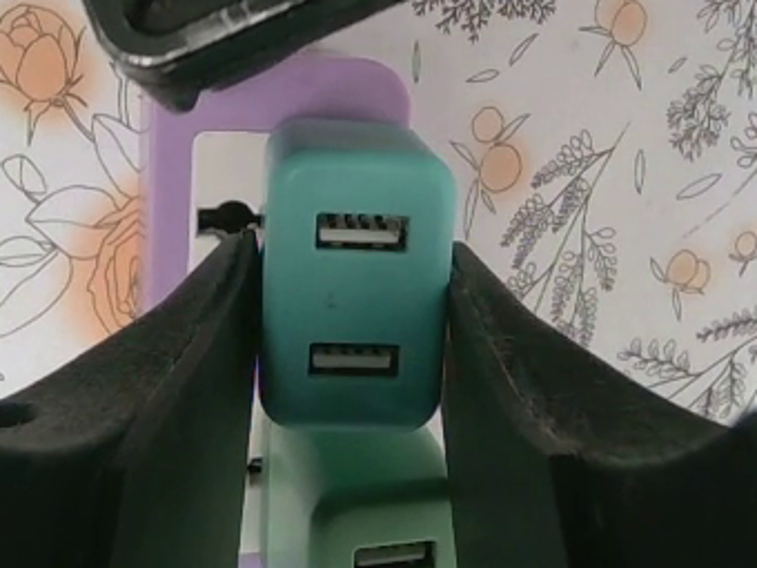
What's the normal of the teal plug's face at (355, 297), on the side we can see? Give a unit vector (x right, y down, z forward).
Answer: [0.09, 0.33, -0.94]
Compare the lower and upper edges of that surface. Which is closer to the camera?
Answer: Upper
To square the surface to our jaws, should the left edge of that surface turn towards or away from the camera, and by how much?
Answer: Turn it 4 deg away from the camera
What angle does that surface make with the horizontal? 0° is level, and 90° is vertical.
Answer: 13 deg
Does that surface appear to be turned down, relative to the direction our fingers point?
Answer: No
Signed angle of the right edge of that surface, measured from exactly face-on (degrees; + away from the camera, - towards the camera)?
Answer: 4
